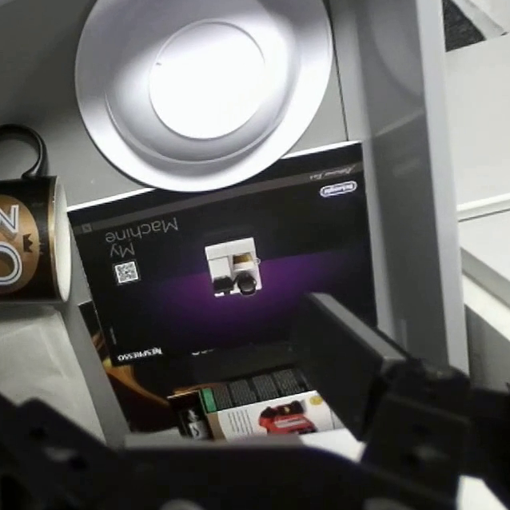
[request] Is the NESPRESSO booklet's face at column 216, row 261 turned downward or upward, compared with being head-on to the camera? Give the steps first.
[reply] Normal (right, down, forward): x=0.20, y=0.41, z=-0.89
Result: Down
